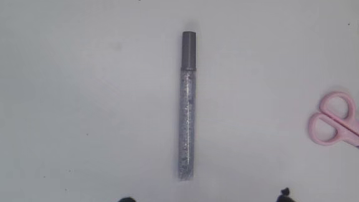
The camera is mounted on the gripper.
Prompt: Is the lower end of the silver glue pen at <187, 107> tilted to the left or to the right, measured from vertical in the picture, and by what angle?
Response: 2° left

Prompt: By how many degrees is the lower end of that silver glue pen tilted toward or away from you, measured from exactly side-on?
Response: 0°

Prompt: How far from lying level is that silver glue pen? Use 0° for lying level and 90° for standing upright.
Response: 0°

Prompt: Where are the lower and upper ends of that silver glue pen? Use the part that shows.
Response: <185, 179> and <189, 31>

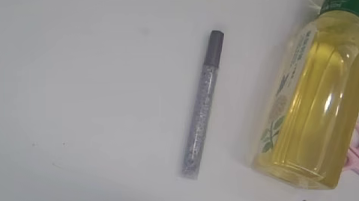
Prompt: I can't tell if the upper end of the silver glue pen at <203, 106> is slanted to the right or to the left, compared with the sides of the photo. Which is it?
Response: right

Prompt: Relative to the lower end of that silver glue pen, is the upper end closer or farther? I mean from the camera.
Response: farther

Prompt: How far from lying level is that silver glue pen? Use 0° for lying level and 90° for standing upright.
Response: 0°

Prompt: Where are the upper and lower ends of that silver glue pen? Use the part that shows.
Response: <218, 31> and <188, 178>

